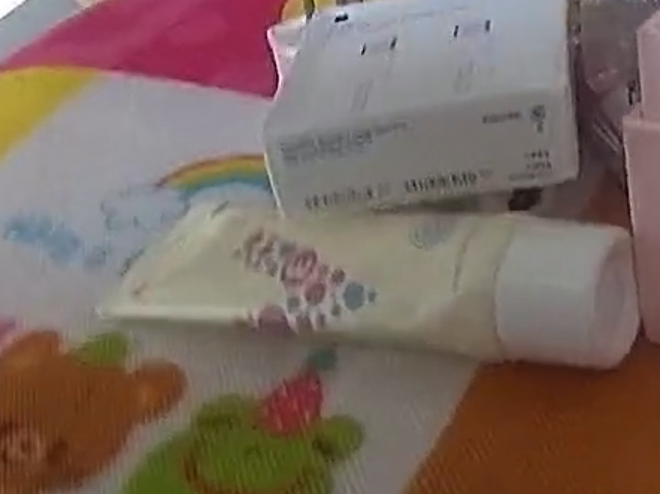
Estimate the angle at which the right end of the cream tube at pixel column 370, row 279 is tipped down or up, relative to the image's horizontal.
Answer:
down by 4°
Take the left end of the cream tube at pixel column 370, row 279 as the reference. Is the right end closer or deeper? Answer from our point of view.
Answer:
closer
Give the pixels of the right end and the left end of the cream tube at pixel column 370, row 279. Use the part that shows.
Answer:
column 641, row 297 and column 102, row 262
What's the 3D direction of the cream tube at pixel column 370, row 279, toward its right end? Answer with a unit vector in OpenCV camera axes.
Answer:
x=0.76, y=0.04, z=-0.65
